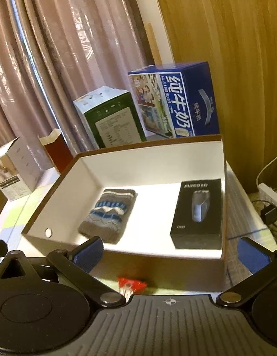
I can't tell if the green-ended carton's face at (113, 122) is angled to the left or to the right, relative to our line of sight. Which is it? to the right
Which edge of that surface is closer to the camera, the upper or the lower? the upper edge
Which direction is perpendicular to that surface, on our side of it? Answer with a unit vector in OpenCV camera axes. [0.38, 0.45, -0.81]
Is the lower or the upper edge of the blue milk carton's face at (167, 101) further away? the lower edge
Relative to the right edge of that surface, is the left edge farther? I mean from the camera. yes
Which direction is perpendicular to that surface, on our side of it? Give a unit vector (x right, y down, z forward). [-0.81, 0.53, -0.25]
